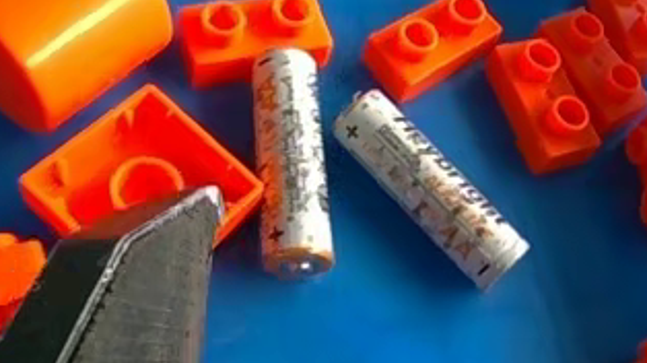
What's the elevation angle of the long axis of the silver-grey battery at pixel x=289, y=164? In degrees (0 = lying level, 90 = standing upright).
0 degrees

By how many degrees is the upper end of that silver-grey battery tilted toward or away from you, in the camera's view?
away from me by 27 degrees

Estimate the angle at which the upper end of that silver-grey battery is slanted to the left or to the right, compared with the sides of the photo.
to the left by 7 degrees

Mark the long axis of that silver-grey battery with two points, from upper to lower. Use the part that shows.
x=276, y=49 and x=302, y=278

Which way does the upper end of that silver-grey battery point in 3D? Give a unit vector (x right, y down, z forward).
[-0.12, -0.90, 0.43]

